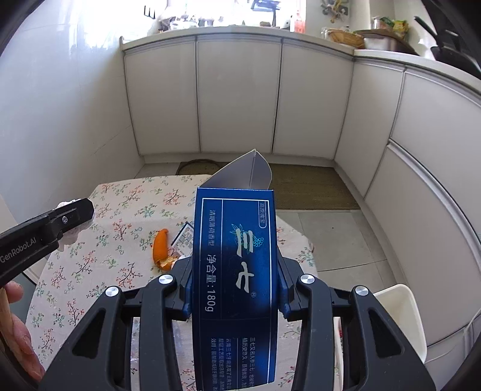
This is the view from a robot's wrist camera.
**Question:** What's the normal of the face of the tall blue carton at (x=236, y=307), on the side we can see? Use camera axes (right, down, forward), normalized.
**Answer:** x=0.13, y=-0.36, z=-0.92

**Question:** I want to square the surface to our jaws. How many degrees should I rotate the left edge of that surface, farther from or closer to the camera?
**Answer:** turn it farther from the camera by 6°

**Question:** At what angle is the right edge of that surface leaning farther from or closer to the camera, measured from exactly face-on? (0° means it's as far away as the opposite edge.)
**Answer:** farther by 6°

